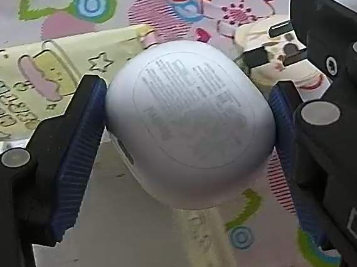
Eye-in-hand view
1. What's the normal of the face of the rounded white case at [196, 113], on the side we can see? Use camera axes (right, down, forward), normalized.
[0.04, -0.34, -0.94]
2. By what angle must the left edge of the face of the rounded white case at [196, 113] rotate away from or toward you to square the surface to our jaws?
turn it 2 degrees away from me
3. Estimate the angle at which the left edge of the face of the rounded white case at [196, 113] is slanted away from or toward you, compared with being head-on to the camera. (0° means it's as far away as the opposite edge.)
5 degrees toward
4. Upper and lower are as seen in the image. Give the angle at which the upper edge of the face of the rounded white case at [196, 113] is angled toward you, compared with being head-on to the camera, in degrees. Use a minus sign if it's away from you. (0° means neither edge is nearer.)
-23
